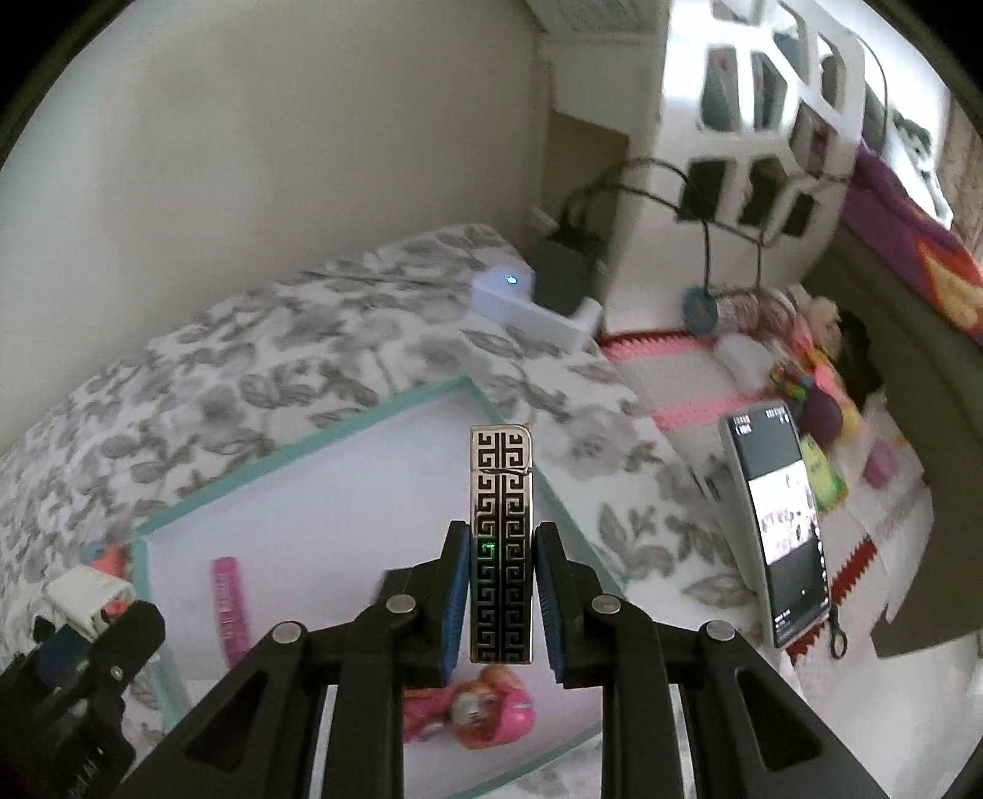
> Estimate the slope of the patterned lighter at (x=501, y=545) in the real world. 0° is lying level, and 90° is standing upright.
17 degrees.
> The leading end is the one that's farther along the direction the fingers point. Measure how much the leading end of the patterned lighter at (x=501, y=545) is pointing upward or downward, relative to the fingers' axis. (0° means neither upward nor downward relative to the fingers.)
58 degrees up.
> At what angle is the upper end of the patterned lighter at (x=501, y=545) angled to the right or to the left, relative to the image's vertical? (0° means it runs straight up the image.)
0 degrees.
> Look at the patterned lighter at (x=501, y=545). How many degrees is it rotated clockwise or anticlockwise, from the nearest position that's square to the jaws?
0 degrees.
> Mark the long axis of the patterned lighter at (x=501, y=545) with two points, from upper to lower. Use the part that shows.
(x=501, y=424) and (x=502, y=665)
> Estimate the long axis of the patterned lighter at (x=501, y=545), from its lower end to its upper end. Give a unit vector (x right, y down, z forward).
x=0.00, y=-0.92, z=0.38
